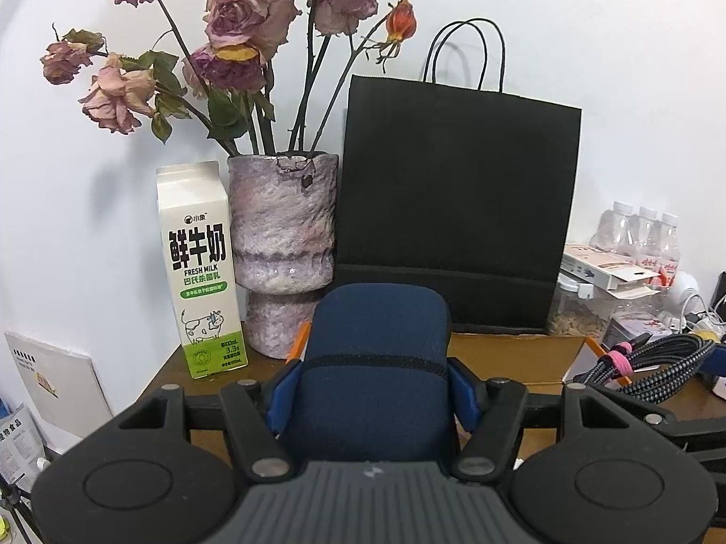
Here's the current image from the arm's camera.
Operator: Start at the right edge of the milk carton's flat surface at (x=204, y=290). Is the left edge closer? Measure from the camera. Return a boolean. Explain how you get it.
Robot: Normal (right, down, forward): [0.55, 0.30, -0.78]
Result: True
